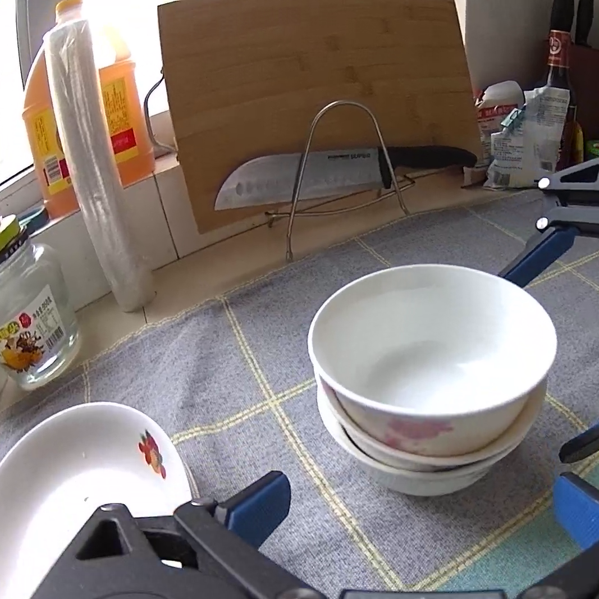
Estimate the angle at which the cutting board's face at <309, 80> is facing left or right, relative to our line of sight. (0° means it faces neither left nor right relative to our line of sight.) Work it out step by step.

Normal (right, down, forward): x=0.32, y=0.17, z=-0.93
Result: right by 21°

